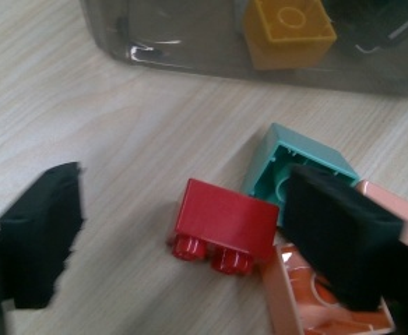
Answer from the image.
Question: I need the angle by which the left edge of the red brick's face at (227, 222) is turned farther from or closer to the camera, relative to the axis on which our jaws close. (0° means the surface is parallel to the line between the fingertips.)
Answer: closer by 3 deg

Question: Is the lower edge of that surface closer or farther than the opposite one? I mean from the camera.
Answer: closer

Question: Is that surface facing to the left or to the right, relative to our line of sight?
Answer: right

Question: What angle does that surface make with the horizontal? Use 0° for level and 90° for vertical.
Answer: 1 deg

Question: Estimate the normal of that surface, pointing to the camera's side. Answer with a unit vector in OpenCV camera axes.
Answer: (0.19, -0.34, -0.92)

